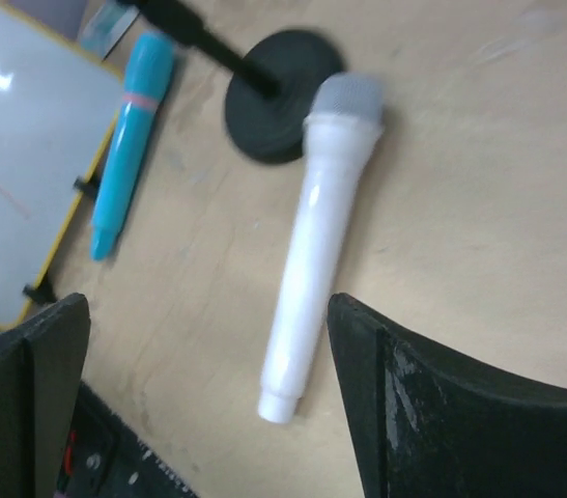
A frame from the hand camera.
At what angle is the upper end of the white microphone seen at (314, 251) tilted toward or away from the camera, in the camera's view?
2 degrees toward the camera
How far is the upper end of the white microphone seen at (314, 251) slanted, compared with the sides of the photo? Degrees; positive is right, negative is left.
13
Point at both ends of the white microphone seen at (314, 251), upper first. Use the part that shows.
(355, 73) and (274, 422)
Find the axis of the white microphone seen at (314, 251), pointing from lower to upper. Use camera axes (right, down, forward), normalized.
(0.22, -0.98, -0.05)
